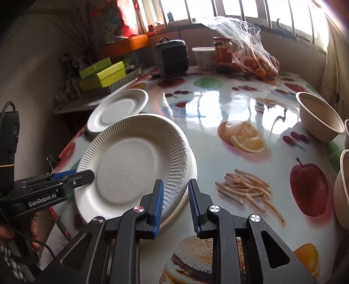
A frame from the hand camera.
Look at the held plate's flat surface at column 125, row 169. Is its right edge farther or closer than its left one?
closer
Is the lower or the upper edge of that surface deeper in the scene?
upper
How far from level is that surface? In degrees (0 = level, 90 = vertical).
10 deg
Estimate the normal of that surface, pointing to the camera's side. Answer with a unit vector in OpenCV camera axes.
[-0.24, -0.58, -0.78]
